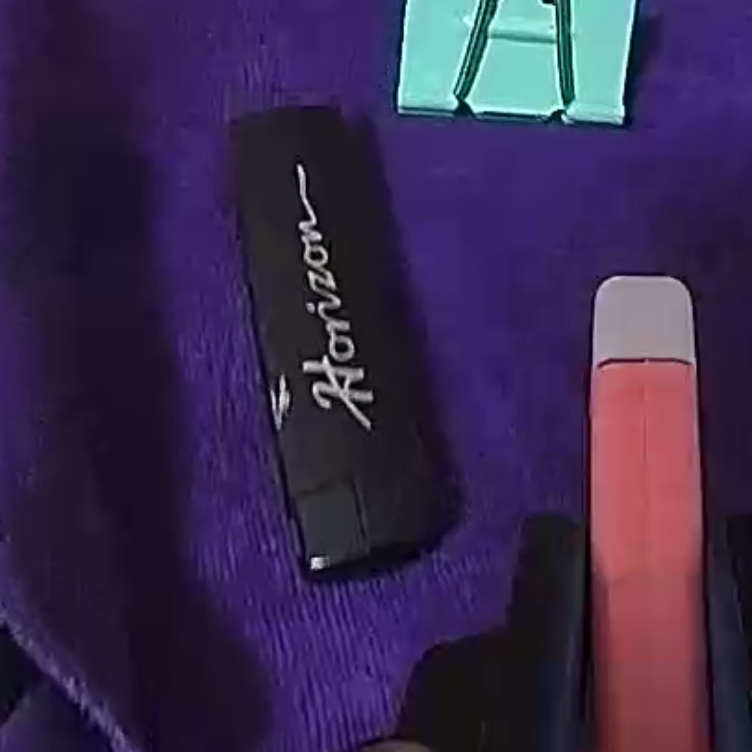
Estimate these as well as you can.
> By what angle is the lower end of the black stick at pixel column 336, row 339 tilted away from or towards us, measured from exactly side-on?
Towards us by 29 degrees
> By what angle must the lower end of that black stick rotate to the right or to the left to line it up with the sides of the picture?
Turn it to the left by 11 degrees
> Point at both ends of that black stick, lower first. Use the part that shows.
column 385, row 573 and column 296, row 105
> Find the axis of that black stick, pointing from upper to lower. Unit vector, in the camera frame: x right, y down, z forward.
x=0.18, y=0.88, z=-0.43
